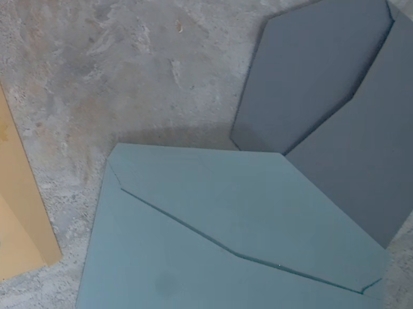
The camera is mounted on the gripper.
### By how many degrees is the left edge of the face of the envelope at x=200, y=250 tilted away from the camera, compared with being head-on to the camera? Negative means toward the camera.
-36

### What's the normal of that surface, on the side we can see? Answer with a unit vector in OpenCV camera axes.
(0.60, 0.05, -0.80)

